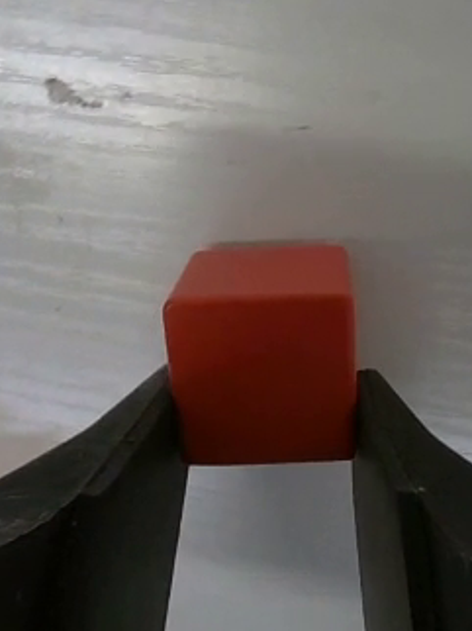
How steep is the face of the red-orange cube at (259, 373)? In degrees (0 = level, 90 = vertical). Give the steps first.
Normal (right, down, forward): x=-0.07, y=0.36, z=-0.93
Up: x=-0.10, y=0.33, z=-0.94
Result: 2 deg
